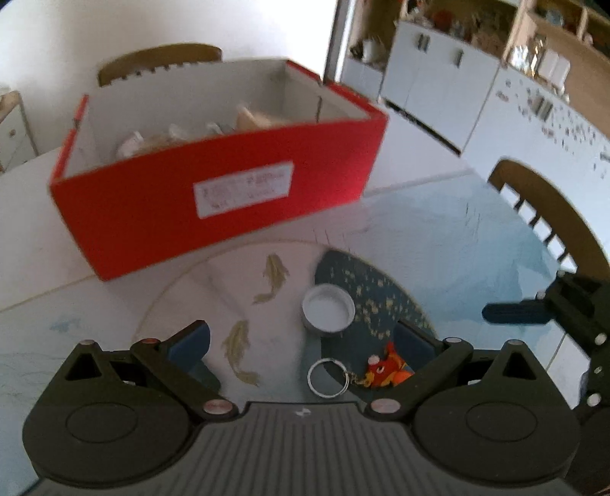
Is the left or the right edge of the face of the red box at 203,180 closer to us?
the left edge
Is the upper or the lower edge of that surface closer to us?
the upper edge
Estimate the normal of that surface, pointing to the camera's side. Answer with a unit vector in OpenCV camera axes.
[0.48, 0.74, -0.46]
